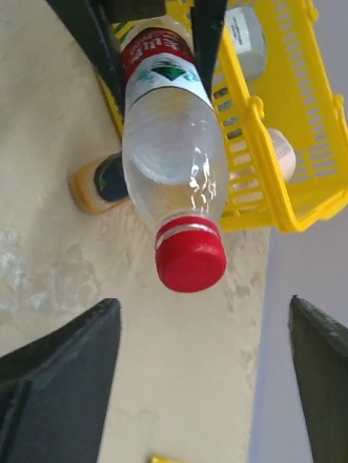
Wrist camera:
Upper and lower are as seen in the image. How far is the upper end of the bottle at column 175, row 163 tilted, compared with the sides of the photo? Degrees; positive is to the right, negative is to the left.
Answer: -11
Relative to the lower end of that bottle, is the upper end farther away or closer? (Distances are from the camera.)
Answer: farther away
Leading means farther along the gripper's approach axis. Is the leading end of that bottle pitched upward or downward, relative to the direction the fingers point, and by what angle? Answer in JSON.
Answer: {"direction": "up", "degrees": 12}
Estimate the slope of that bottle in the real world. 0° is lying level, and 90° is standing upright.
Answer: 16 degrees
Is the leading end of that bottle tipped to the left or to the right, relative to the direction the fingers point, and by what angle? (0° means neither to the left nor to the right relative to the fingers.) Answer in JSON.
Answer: {"direction": "left", "degrees": 11}
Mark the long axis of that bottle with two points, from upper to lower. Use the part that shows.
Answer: column 147, row 19 and column 200, row 290
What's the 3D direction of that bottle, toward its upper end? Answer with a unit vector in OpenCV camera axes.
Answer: (-0.14, -0.83, 0.53)
